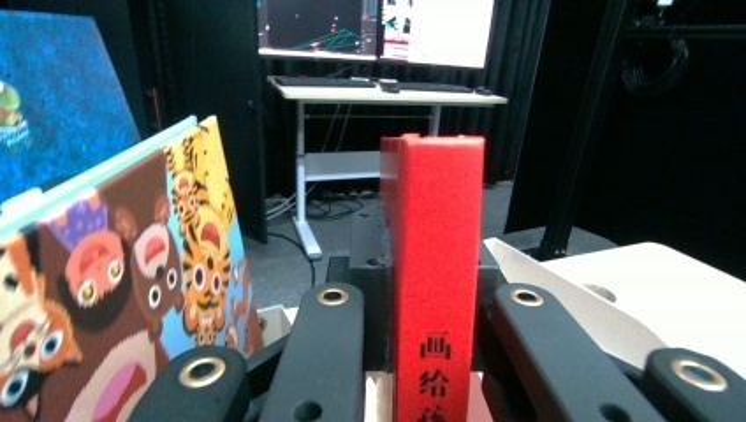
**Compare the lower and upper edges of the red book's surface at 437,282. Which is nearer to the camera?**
upper

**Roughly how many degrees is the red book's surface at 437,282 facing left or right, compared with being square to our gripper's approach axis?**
right by 4°

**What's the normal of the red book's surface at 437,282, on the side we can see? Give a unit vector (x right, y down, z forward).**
(0.07, 0.16, -0.98)

